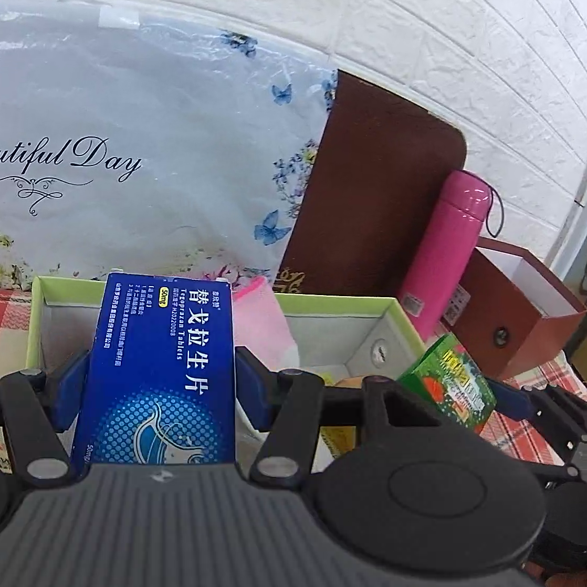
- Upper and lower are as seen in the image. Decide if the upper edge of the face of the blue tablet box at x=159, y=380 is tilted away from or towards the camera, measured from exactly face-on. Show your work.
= Normal (right, down, forward): [0.30, -0.66, -0.69]
Result: Away from the camera
